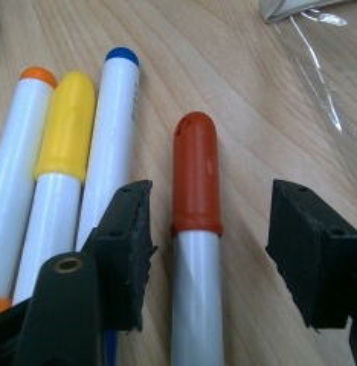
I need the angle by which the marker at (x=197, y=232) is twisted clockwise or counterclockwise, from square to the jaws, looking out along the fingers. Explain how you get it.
Ends: upper (x=195, y=112); lower (x=199, y=365)
Axis, lower to upper (right, down, forward): [0.01, -0.91, 0.41]
Fingers: [0.01, -0.31, 0.95]
Result: 0°
